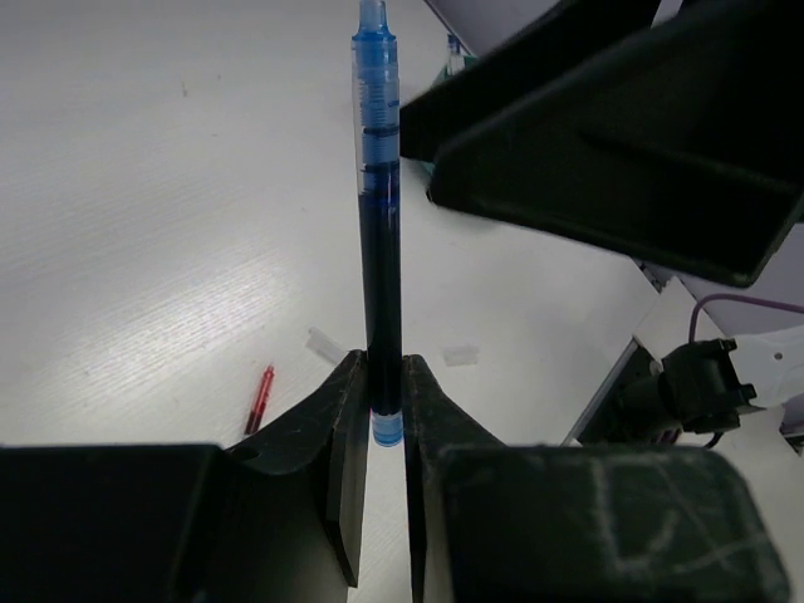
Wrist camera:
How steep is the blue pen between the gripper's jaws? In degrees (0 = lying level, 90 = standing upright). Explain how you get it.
Ends: lower x=386, y=445; upper x=375, y=0
Axis, upper to lower (right, down, forward): [0.00, 0.86, 0.51]
Up: [0.48, -0.42, -0.77]
Result: 49°
